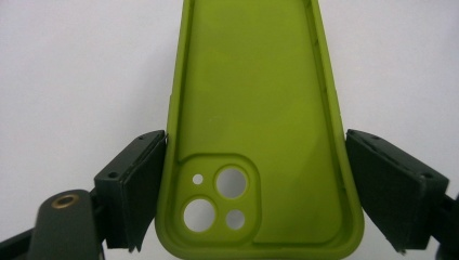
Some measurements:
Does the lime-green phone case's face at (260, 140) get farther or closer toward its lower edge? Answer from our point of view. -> closer
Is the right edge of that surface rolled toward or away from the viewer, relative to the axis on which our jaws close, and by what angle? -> 0 degrees
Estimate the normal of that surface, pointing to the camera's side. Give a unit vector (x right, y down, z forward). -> [-0.01, -0.39, -0.92]
